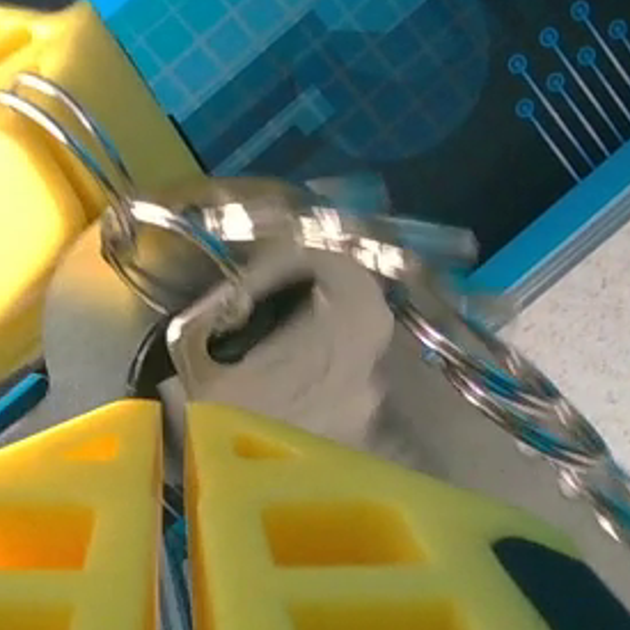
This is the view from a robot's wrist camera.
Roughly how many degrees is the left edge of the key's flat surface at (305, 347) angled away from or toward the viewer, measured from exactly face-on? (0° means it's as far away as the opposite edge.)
4 deg toward the viewer
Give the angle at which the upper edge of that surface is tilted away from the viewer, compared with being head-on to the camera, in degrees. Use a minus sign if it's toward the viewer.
-27
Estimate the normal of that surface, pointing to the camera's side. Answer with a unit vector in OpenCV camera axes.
x=0.07, y=0.42, z=-0.91
